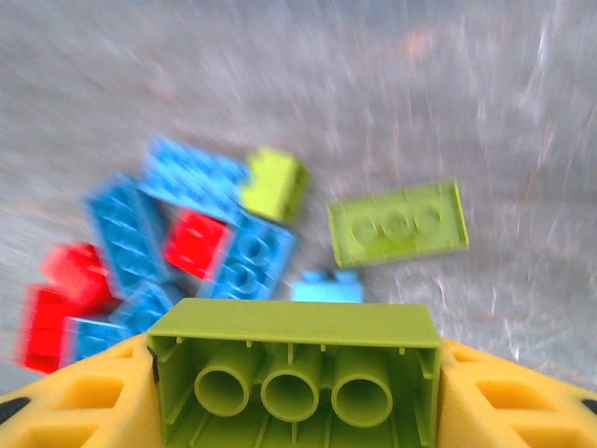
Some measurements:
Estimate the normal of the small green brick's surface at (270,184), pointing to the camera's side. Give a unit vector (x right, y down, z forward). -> [-0.26, -0.09, -0.96]
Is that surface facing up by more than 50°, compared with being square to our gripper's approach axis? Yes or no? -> no
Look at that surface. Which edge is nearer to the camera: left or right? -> the right edge
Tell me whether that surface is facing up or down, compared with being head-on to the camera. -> up
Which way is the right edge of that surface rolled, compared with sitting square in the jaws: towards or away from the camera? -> towards the camera
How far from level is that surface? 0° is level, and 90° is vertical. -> 2°
